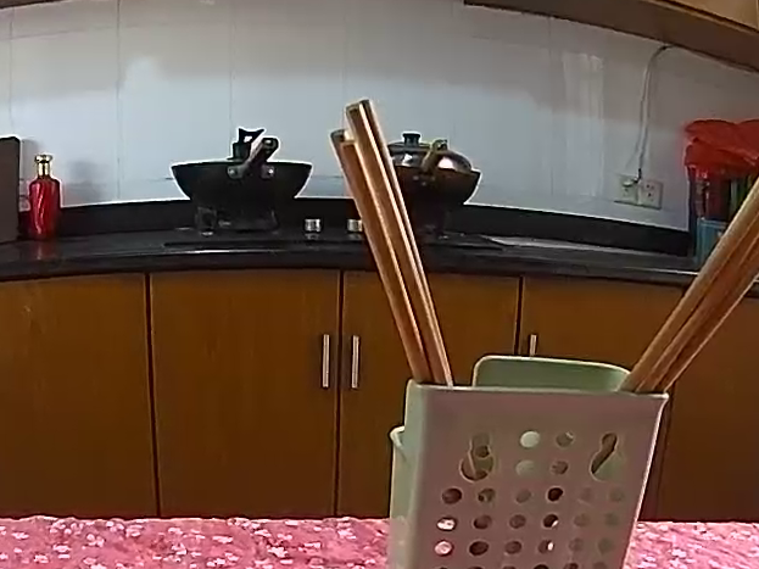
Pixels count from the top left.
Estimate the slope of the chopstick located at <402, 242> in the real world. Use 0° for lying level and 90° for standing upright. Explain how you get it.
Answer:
Ends: upper <354, 102>; lower <445, 385>
Axis, lower to upper (right, down, forward): (-0.29, -0.93, -0.23)
Up: (0.05, -0.99, -0.11)
Result: 69°
